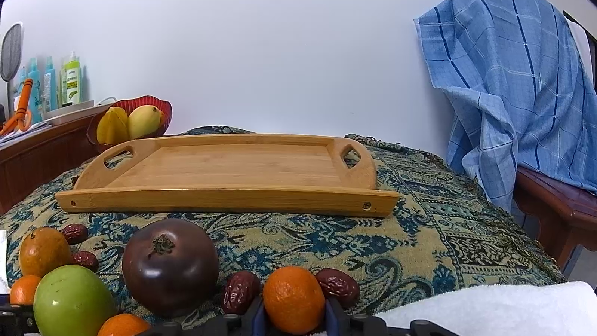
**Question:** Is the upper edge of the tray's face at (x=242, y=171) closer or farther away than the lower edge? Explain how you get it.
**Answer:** Normal (right, down, forward): x=0.05, y=-0.96, z=-0.29
Result: Farther away

